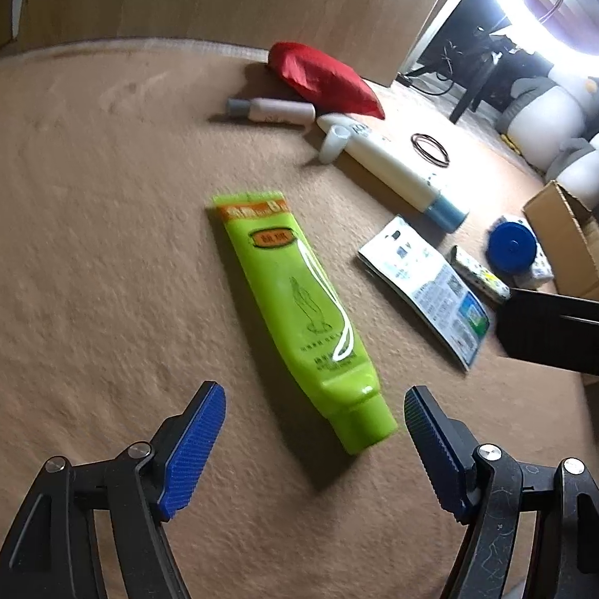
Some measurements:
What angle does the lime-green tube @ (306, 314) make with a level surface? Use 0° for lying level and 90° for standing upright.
4 degrees.
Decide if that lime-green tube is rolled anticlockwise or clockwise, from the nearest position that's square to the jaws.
Anticlockwise.
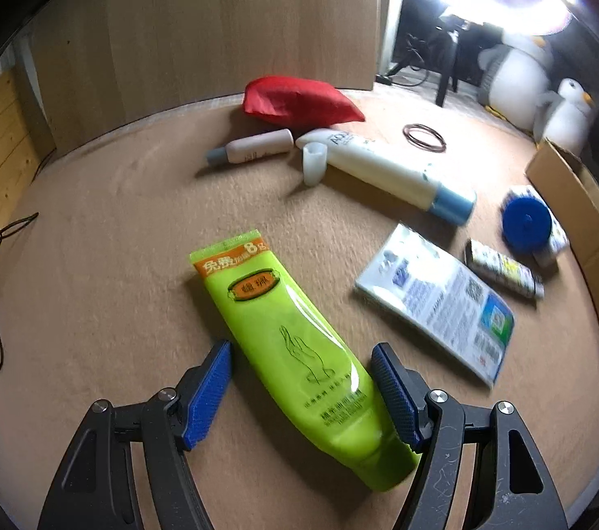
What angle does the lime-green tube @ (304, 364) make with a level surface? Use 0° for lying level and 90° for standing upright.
4 degrees.
